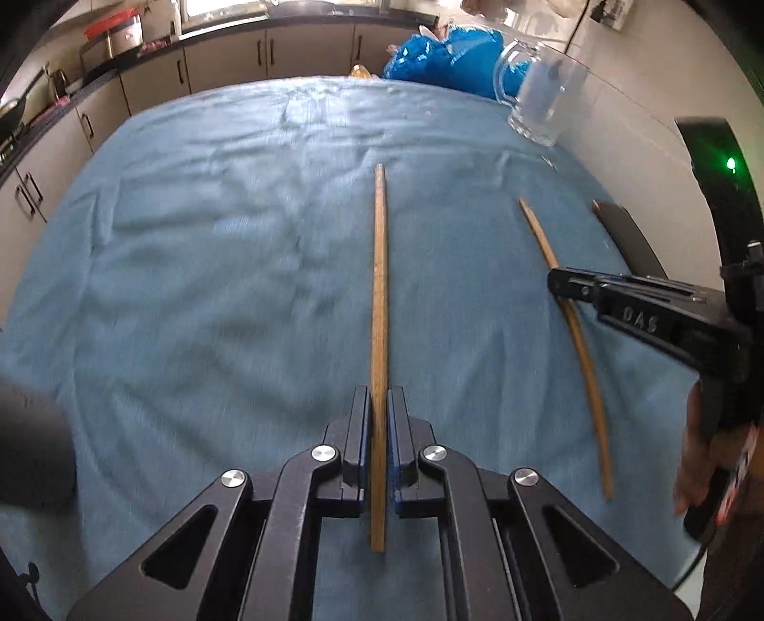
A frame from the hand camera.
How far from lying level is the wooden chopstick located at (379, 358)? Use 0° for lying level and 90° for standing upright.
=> 1°.
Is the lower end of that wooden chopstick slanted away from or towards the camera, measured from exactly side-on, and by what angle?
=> 34° towards.
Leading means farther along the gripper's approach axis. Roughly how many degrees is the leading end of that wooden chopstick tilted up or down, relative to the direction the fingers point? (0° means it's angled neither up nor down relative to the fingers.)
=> 46° up.
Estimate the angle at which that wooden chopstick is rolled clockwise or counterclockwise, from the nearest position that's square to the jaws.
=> 1° clockwise.
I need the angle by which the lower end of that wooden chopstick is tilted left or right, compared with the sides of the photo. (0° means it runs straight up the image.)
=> 1° left.
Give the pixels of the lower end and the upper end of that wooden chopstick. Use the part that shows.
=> (377, 551) and (381, 164)
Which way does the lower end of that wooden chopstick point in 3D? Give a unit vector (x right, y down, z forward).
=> [-0.01, 0.86, -0.50]
